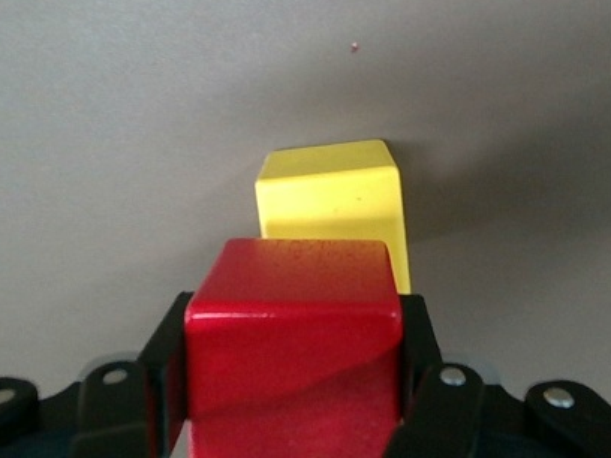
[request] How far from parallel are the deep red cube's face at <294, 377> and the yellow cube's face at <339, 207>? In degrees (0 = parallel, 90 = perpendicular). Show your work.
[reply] Normal (right, down, forward): x=-0.03, y=0.30, z=-0.95
Other normal: x=-0.04, y=0.31, z=-0.95
Result: 1 degree.
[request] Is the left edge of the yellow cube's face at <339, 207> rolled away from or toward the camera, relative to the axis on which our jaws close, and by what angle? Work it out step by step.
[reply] Normal (right, down, forward): x=-0.04, y=0.31, z=-0.95
Line between the fingertips: x=1.00, y=-0.01, z=-0.06
Result: Toward the camera by 1 degree.
